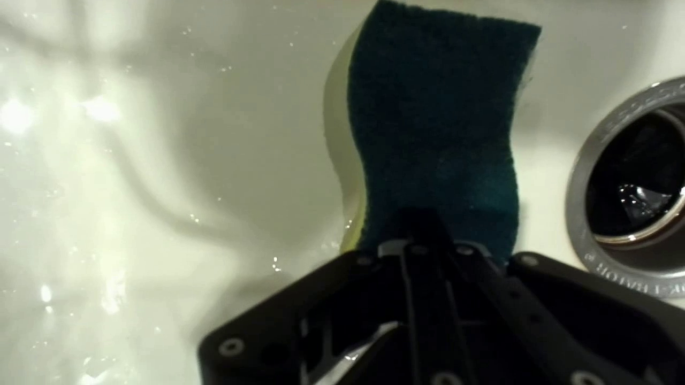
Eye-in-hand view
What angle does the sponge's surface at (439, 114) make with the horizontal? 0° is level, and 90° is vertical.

5°

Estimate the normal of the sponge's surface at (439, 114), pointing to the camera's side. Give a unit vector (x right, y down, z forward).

(0.01, 0.17, -0.98)

